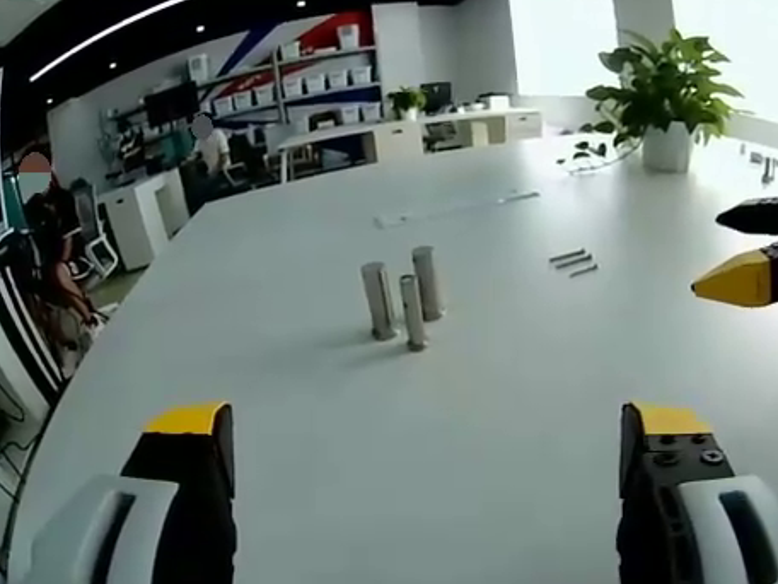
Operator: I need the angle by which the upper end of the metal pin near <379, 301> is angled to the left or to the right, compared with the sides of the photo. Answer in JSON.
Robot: {"direction": "left", "degrees": 10}
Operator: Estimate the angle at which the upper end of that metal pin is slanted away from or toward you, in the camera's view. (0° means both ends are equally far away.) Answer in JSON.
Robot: {"direction": "toward", "degrees": 29}
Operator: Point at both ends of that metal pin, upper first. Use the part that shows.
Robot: <372, 263> and <386, 340>
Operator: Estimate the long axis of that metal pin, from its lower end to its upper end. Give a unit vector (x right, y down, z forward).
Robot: x=-0.14, y=-0.88, z=-0.46
